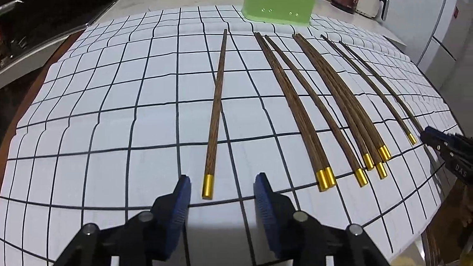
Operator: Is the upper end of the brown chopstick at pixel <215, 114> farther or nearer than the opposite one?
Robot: farther
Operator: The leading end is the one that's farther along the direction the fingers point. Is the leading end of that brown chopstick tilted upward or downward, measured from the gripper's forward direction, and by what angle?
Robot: up by 38°
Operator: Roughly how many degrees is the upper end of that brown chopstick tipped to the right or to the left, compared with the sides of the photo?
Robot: right by 6°
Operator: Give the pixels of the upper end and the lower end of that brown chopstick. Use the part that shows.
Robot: <225, 28> and <207, 199>
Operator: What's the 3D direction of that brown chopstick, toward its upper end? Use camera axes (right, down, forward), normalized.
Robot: [0.01, -0.79, 0.61]
